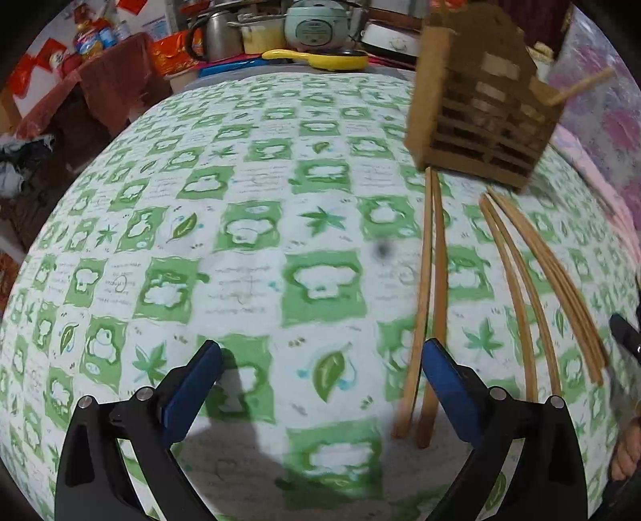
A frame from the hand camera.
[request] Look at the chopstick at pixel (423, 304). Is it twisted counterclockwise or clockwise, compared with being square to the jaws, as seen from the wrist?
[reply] CW
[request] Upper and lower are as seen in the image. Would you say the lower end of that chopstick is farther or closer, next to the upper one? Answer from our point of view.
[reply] closer
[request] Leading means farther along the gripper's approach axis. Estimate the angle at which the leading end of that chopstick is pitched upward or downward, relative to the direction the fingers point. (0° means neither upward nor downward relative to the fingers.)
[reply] up by 43°
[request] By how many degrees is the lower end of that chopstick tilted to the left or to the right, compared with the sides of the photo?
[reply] left by 6°
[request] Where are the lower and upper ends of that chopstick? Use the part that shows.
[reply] (398, 437) and (426, 167)
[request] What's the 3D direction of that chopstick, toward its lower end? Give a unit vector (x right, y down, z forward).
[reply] (-0.29, 0.79, -0.54)
